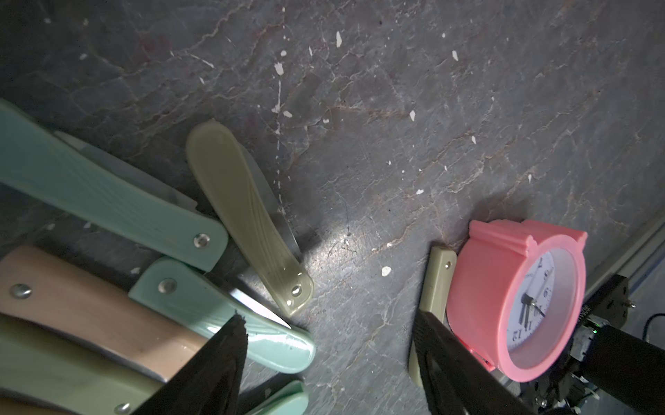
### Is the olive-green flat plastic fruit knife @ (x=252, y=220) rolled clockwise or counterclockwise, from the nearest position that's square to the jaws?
Counterclockwise.

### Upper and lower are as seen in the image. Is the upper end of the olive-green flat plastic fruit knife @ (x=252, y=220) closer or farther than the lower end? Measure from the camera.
Closer.

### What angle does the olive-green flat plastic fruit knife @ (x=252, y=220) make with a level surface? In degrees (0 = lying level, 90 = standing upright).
0°.

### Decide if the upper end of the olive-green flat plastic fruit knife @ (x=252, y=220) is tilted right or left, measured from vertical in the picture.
Left.

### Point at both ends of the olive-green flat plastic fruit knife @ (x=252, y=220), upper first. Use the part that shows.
(x=200, y=124) and (x=300, y=310)

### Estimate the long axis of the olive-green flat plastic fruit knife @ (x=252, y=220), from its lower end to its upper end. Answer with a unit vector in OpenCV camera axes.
x=-0.39, y=-0.87, z=-0.32

